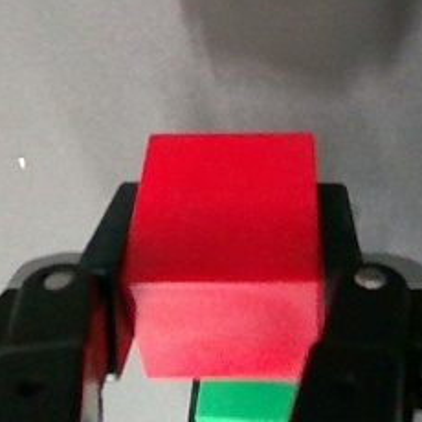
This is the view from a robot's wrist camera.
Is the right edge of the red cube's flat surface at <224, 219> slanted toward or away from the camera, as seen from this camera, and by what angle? 4° toward
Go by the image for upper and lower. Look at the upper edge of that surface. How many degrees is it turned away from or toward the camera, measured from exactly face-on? 34° away
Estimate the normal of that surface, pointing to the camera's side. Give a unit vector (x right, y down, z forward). (-0.07, -0.57, -0.82)
